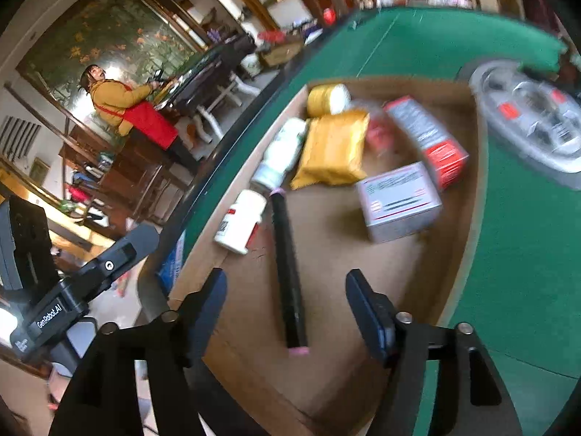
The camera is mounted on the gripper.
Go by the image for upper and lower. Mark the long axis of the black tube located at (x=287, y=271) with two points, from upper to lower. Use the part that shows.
(x=276, y=191) and (x=298, y=349)
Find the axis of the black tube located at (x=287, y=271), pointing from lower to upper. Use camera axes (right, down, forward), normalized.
(-0.13, -0.83, 0.54)
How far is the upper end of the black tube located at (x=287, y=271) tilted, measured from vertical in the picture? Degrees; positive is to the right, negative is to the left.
-8
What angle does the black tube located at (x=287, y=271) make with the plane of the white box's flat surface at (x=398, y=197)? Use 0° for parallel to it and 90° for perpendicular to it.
1°
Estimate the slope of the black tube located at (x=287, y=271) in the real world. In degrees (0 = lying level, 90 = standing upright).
1°
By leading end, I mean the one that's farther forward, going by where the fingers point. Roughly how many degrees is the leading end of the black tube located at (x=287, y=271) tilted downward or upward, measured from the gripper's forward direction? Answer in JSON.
{"direction": "up", "degrees": 41}
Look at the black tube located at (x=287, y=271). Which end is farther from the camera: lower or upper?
The upper end
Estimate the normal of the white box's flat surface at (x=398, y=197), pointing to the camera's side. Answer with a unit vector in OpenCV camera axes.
(-0.44, -0.42, -0.79)
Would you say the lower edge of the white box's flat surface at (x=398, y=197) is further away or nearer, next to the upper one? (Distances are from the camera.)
Nearer
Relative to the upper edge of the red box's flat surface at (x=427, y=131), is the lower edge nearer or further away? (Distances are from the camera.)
Nearer
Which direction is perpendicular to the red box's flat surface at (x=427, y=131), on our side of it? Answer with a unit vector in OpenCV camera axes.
(-0.49, -0.45, -0.75)
